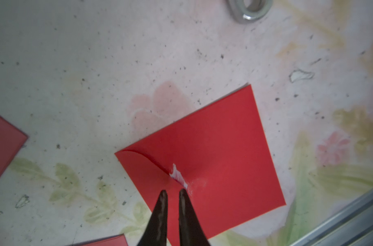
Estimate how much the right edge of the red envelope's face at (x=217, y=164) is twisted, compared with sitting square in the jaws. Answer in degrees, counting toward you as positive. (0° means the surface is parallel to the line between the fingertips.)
-4
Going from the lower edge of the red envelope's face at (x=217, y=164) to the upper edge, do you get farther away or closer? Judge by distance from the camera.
Closer.
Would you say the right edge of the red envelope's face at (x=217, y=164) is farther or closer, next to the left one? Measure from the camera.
Farther.
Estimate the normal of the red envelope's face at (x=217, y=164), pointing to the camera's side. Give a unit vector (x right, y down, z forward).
(0.16, 0.27, -0.95)
